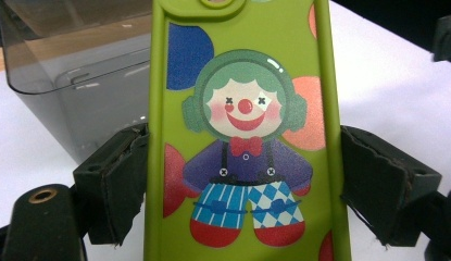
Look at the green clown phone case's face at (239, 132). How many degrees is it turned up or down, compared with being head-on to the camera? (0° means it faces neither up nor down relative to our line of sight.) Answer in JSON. {"direction": "up", "degrees": 9}
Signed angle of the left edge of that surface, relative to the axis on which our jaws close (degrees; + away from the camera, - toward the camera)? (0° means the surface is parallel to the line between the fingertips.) -1
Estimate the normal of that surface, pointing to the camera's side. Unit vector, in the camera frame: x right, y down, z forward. [0.04, -0.15, -0.99]
